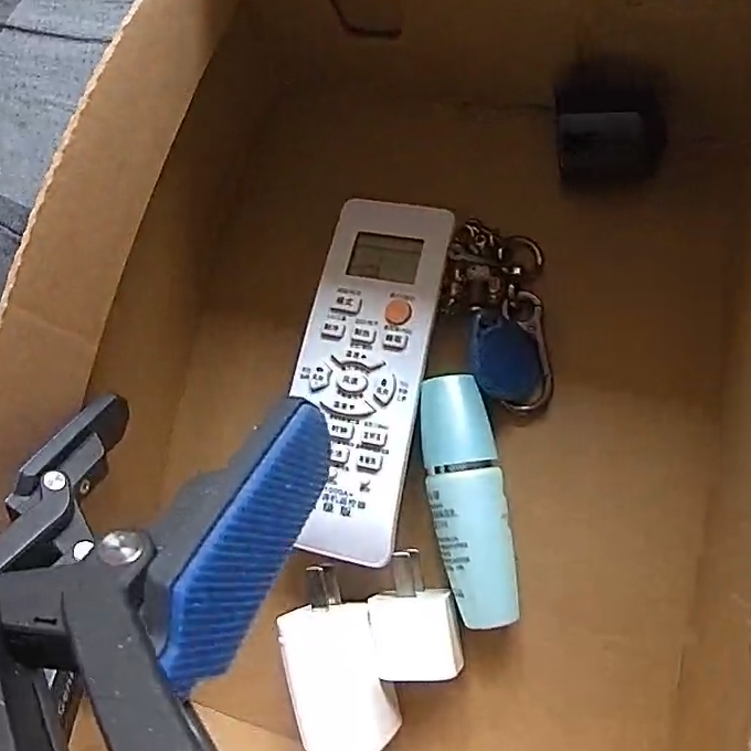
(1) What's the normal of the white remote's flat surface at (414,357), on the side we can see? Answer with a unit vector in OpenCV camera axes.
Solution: x=-0.28, y=-0.29, z=-0.92
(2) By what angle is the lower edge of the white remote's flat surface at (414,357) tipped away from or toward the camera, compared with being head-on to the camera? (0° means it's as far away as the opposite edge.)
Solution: Toward by 19°.
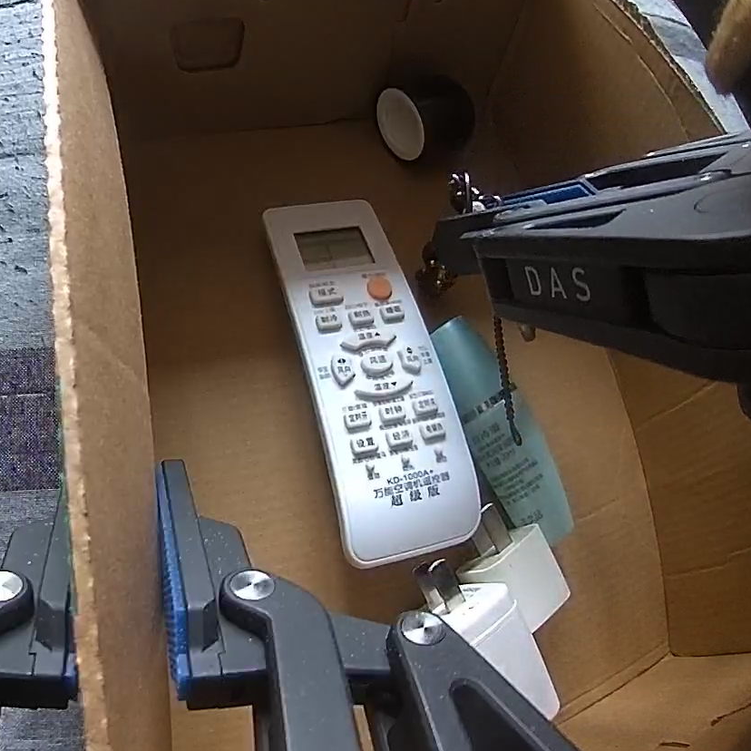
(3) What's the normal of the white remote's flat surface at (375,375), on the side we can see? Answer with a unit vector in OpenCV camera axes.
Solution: x=0.27, y=-0.46, z=-0.85
